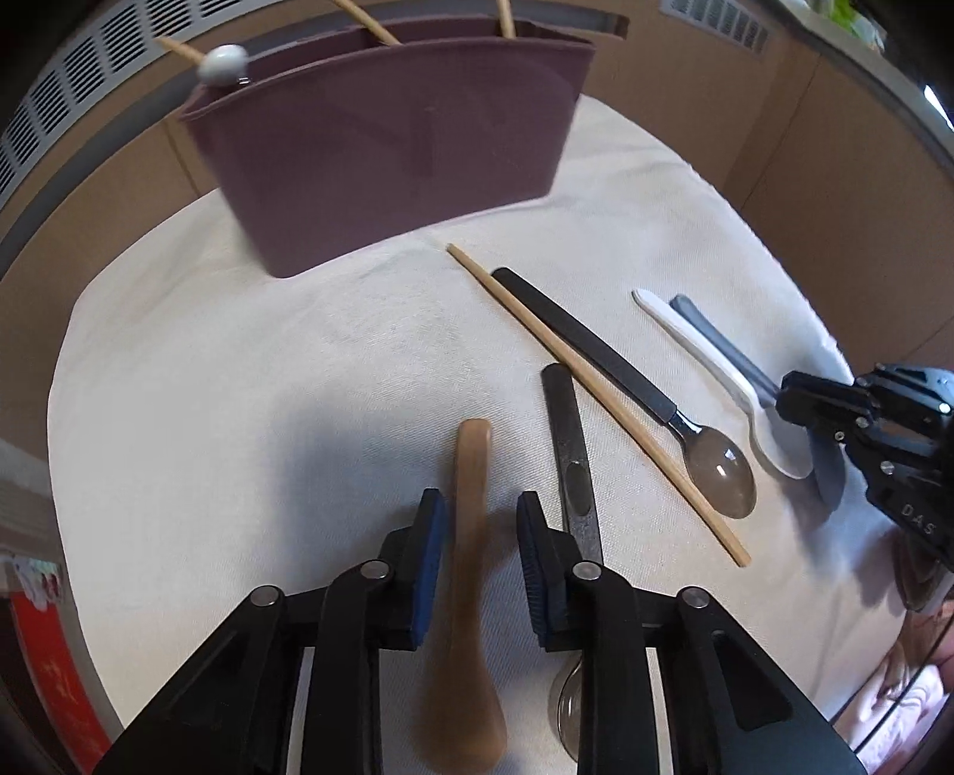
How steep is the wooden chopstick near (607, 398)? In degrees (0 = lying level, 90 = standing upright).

0°.

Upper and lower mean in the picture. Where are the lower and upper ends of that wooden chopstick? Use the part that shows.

(747, 565) and (447, 246)

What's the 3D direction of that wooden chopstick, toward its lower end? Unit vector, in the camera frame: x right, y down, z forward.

x=0.65, y=0.71, z=-0.28

